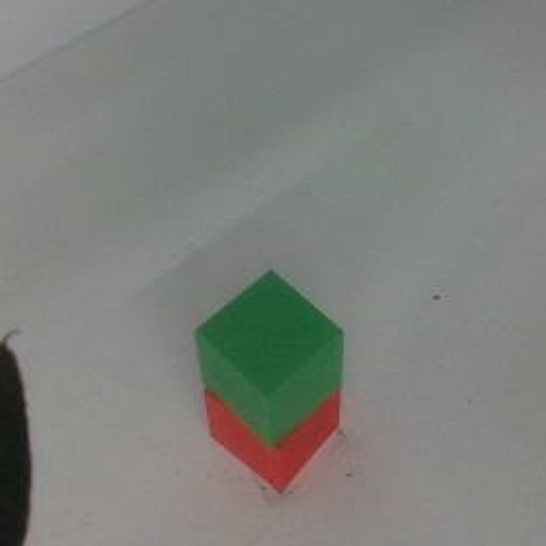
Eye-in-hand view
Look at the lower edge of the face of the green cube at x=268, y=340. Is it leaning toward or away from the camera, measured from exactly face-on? Toward the camera
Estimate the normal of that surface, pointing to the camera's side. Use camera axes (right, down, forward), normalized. x=-0.03, y=-0.51, z=-0.86
